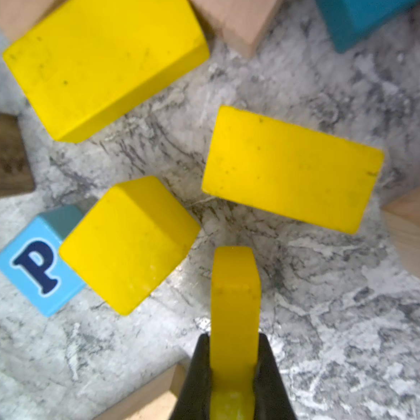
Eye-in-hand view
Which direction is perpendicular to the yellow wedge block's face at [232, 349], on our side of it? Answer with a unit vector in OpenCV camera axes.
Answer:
(-0.06, 0.23, -0.97)
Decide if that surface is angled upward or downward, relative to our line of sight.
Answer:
Down
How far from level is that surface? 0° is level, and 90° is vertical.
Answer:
3°
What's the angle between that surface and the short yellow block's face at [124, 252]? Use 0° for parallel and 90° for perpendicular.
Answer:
4°
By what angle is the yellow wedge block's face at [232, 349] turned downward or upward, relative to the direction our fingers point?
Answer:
13° up
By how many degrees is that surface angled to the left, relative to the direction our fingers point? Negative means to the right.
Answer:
0
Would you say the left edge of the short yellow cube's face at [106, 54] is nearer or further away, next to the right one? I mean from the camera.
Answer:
Further away
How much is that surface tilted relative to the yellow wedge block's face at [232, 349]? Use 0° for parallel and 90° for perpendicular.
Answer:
2°
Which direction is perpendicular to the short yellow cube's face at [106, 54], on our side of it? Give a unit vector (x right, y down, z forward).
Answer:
(-0.09, 0.22, -0.97)
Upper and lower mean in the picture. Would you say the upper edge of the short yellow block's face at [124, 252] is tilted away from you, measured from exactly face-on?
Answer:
No
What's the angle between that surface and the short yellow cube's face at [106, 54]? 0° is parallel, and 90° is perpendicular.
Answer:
2°
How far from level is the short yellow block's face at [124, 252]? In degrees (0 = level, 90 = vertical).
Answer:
1°
